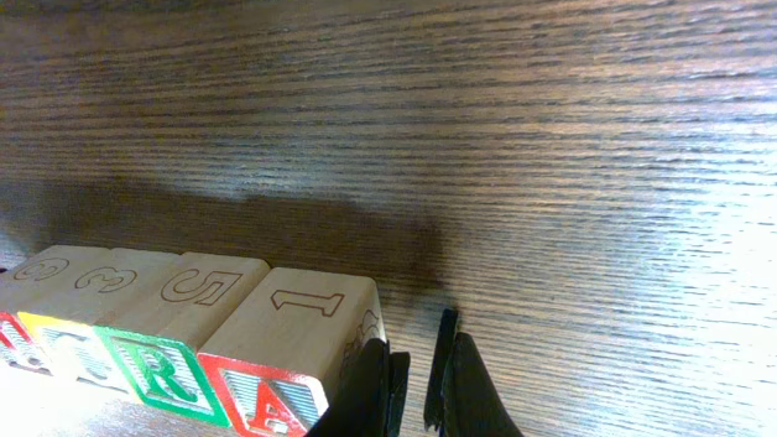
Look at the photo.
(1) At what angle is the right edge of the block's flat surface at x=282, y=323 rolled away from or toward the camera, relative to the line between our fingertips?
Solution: 6 degrees toward
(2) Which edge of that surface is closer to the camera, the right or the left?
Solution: Right
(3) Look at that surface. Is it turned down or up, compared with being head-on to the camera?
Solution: Up
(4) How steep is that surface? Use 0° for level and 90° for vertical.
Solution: 89 degrees
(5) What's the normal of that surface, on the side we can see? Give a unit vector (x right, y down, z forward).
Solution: (-0.11, -0.85, -0.51)
